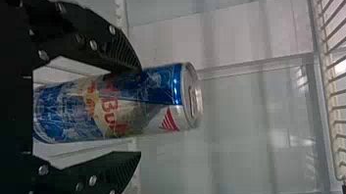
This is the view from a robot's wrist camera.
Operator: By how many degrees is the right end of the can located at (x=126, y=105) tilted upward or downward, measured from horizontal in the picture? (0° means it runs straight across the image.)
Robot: upward by 7 degrees
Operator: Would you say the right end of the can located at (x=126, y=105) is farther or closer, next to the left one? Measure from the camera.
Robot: closer
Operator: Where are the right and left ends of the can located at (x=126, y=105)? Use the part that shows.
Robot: (x=201, y=96) and (x=29, y=117)
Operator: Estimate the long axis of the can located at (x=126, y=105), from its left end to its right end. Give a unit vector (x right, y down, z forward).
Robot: (0.94, -0.12, -0.32)
